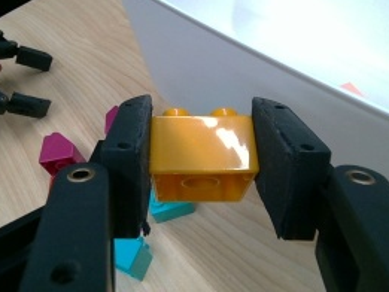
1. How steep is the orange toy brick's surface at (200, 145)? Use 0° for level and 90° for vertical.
16 degrees.
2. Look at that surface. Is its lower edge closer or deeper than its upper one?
Closer.
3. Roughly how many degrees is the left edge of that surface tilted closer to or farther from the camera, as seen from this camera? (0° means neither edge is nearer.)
Closer to the camera by 5 degrees.
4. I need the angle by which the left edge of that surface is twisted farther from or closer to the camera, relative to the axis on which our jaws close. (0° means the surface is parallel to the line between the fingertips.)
0 degrees.
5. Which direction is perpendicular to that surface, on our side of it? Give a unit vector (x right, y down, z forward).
x=0.06, y=-0.41, z=-0.91
